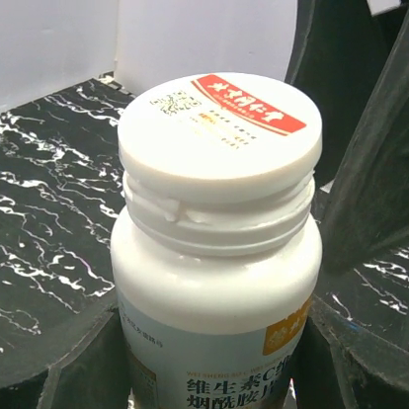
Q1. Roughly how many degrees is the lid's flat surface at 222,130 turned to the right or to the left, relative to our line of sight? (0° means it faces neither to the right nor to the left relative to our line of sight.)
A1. left by 2°

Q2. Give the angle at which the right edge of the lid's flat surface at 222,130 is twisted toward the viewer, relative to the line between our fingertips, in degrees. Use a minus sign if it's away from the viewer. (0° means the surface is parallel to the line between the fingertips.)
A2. 1

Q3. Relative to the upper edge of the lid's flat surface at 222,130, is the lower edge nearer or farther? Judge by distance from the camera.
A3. nearer

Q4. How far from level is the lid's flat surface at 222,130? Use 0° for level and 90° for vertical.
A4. 13°

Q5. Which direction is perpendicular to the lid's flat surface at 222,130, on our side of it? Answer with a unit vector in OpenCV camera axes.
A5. (-0.04, -0.75, -0.66)

